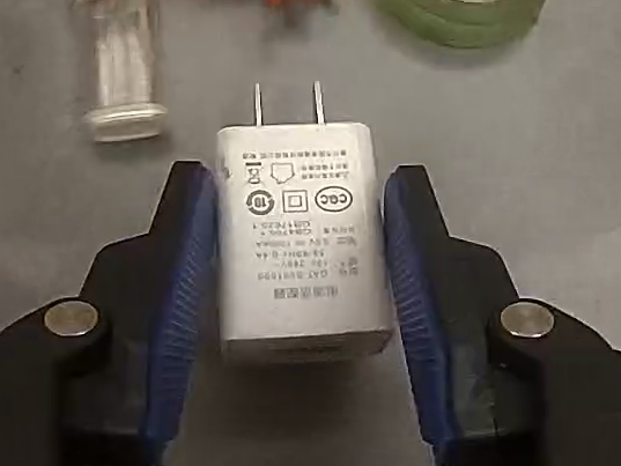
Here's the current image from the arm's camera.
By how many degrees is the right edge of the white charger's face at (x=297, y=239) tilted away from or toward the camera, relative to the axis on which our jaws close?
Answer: 1° away from the camera
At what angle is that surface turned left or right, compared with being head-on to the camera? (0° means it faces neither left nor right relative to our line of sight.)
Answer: 2° right
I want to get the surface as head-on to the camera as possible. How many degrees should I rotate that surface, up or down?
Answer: turn it 17° down
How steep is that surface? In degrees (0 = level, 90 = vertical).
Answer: 1°
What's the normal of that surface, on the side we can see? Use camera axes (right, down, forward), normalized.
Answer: x=0.06, y=-0.31, z=-0.95
